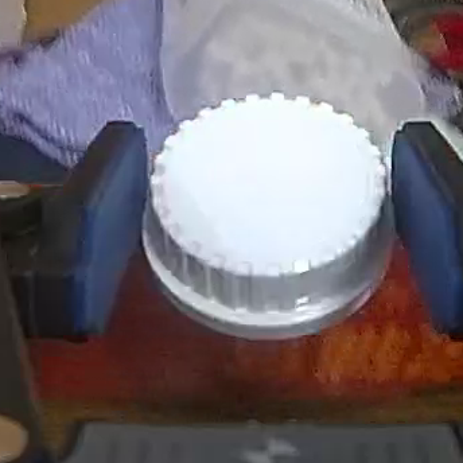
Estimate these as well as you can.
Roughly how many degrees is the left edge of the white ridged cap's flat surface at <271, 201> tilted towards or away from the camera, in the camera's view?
Away by 3°

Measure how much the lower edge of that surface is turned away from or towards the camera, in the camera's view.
Towards by 41°

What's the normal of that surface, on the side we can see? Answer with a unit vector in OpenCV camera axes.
[-0.07, -0.64, -0.77]

